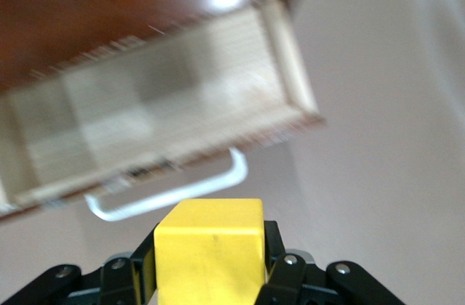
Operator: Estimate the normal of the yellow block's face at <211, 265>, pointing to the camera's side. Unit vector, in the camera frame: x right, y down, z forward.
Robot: [-0.09, 0.13, -0.99]
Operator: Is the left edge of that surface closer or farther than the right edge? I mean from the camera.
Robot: farther
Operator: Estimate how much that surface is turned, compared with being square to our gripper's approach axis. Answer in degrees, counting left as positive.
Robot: 6
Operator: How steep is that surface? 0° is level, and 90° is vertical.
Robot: 4°
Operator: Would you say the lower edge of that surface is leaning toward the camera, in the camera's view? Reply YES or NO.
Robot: NO
